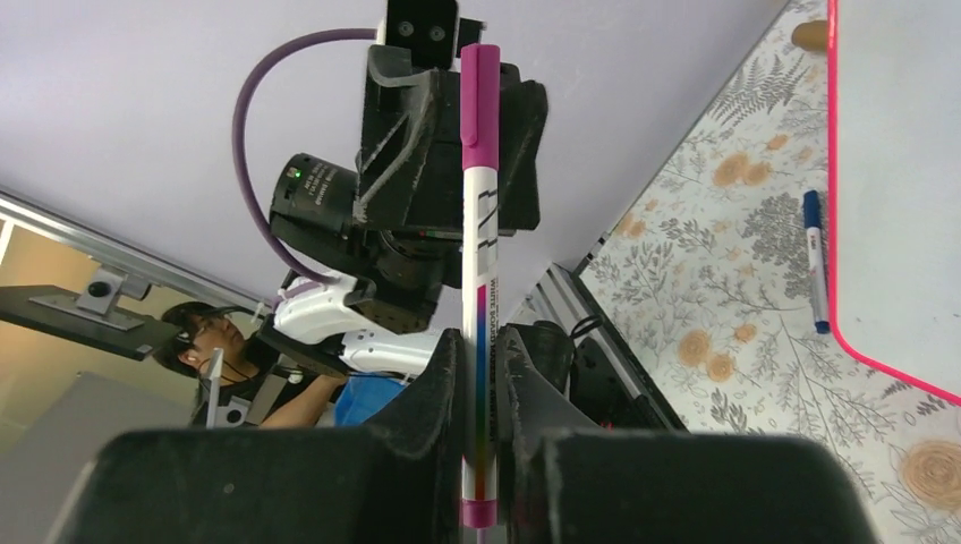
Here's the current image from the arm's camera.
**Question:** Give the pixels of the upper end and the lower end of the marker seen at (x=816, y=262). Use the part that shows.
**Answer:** (x=809, y=191) and (x=823, y=333)

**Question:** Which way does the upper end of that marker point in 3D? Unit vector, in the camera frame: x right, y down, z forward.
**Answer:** [0.24, -0.85, 0.47]

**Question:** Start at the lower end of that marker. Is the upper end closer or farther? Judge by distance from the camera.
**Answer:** farther

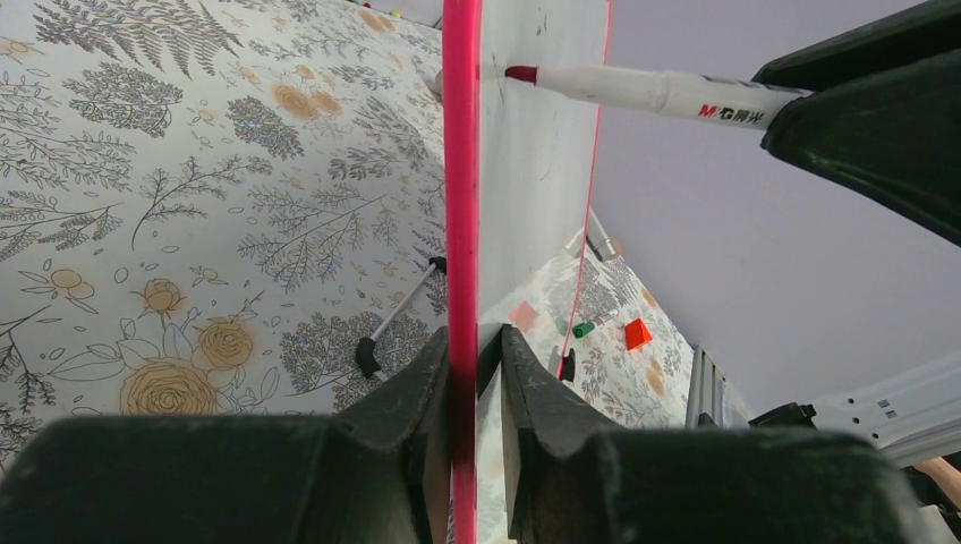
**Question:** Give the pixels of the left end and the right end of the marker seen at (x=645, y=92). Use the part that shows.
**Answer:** (x=505, y=72) and (x=803, y=114)

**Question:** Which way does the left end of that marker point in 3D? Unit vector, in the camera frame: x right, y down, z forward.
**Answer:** [-0.99, -0.13, 0.00]

